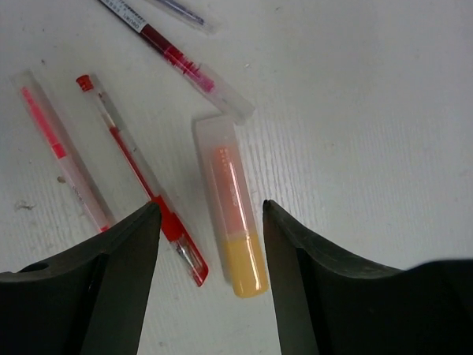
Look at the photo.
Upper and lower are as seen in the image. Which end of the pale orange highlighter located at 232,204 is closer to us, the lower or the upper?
upper

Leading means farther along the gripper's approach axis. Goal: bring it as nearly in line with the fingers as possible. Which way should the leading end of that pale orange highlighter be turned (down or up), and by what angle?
turn it down by 43°

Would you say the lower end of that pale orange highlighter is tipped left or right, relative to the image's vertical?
right

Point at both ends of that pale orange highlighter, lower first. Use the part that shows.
254,296 and 212,118

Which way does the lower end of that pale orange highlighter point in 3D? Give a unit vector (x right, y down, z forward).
x=0.23, y=0.97, z=0.08

